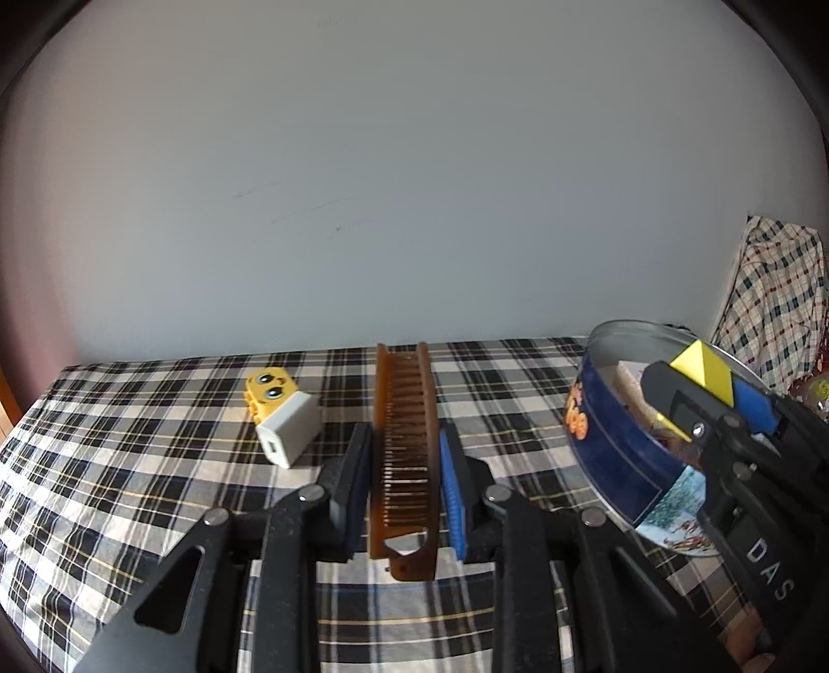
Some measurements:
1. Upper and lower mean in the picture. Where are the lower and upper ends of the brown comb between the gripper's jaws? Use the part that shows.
column 407, row 581 and column 404, row 343
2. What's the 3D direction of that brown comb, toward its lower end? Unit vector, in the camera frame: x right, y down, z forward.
x=0.03, y=0.78, z=-0.63
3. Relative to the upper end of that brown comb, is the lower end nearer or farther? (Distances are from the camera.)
Nearer
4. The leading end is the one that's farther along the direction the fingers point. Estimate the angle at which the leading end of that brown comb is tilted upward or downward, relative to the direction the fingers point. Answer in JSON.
{"direction": "up", "degrees": 39}
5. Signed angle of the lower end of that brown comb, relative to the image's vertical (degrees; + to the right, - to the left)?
1
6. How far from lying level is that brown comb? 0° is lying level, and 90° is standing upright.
25 degrees
